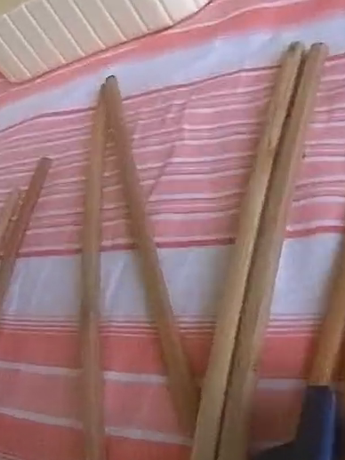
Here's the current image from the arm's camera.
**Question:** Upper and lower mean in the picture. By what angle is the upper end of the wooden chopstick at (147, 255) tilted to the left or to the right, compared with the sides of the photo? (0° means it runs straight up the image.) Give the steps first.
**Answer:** Ends: upper (110, 77); lower (198, 430)
Result: 14° left

